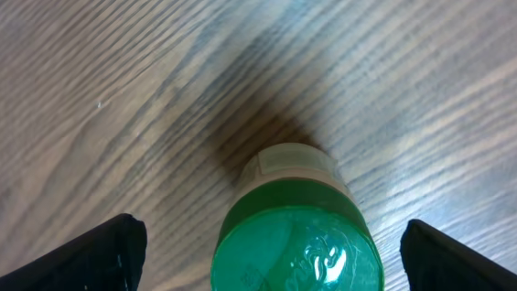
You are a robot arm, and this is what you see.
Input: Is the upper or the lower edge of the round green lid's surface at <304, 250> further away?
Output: lower
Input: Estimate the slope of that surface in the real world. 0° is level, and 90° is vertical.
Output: 9°
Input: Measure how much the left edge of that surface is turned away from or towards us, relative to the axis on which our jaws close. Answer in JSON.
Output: {"direction": "away", "degrees": 6}
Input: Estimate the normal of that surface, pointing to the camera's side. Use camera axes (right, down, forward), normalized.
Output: [-0.14, 0.13, -0.98]
